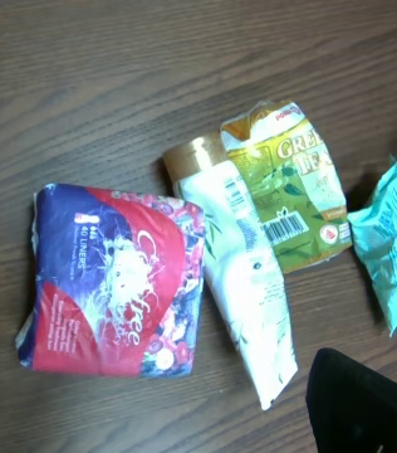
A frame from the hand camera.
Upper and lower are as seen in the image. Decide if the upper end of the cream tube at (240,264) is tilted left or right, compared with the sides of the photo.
Left.
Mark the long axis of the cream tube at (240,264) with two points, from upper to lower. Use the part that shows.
(198,137) and (287,405)
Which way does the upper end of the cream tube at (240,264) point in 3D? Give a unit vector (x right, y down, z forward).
x=-0.31, y=-0.95, z=-0.06
